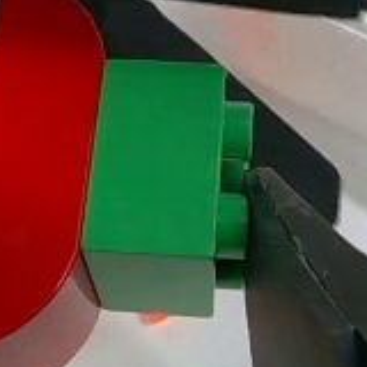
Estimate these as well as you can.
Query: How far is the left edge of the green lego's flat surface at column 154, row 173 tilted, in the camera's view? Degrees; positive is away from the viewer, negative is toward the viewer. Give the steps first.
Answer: Normal (right, down, forward): x=-0.04, y=-0.42, z=-0.91
Result: 5
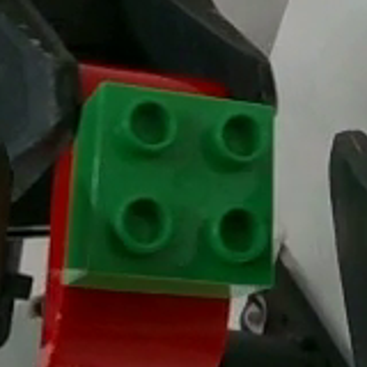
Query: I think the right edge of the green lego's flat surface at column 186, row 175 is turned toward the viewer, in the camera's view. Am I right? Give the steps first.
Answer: Normal (right, down, forward): x=0.19, y=-0.08, z=-0.98
Result: Nope.
